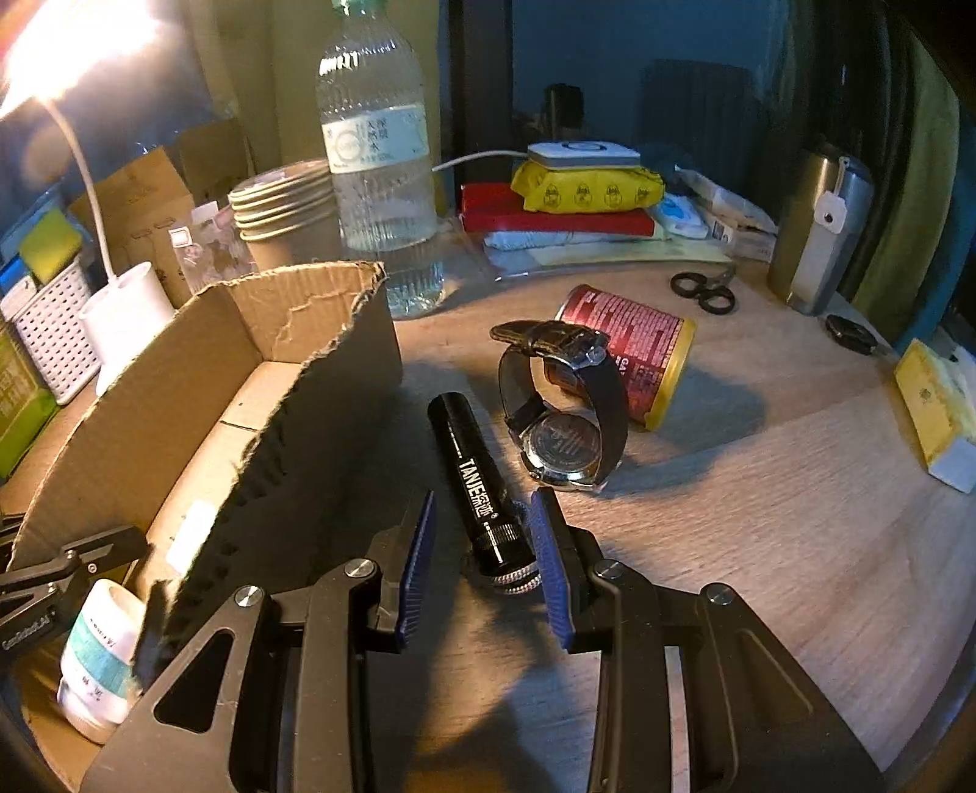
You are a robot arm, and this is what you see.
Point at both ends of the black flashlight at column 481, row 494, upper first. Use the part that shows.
column 446, row 393 and column 518, row 595
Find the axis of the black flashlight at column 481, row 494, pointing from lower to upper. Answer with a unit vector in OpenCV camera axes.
x=-0.30, y=-0.66, z=0.69
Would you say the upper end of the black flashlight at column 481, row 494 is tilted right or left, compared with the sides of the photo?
Left.
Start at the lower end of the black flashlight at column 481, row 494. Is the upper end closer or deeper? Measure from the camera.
Deeper.
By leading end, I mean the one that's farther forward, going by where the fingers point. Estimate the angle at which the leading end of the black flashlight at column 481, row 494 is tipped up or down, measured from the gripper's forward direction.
29° up.
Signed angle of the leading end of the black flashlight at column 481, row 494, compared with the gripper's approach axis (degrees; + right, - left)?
-19
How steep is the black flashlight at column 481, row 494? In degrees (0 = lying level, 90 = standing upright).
2°.
